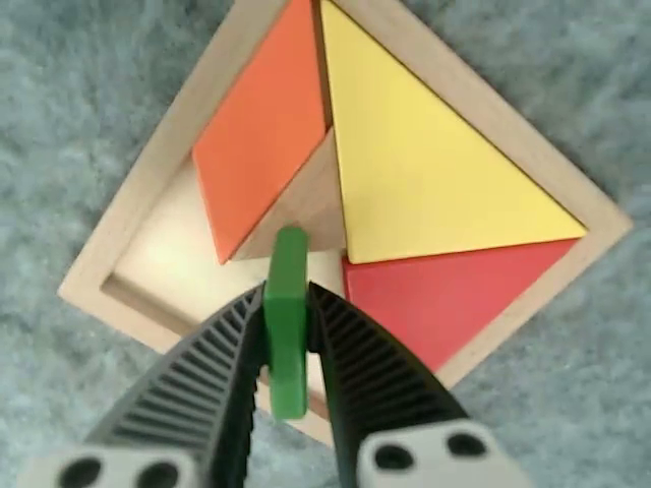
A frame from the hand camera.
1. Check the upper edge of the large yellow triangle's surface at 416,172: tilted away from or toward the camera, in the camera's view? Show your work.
Normal (right, down, forward): x=0.02, y=0.45, z=-0.89
Result: toward the camera
